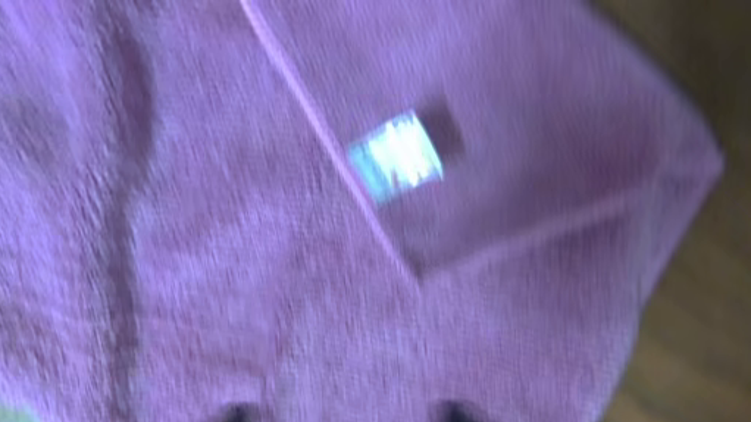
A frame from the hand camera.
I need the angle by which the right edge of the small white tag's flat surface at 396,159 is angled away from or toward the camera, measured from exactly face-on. away by 3 degrees
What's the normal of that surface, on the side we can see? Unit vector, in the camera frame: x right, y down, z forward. (0.02, 0.08, -1.00)
